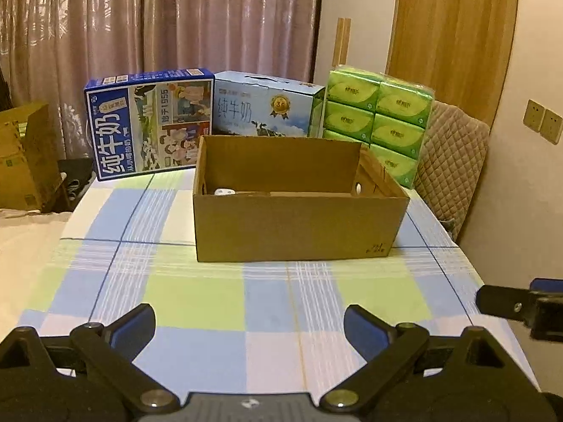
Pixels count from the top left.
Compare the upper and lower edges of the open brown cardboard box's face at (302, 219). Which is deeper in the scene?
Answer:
the lower edge
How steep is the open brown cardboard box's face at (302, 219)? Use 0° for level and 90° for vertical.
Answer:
88°
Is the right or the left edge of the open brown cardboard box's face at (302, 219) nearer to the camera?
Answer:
the left edge
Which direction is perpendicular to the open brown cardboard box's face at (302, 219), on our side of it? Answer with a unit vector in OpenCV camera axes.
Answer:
[0.16, 0.60, -0.78]
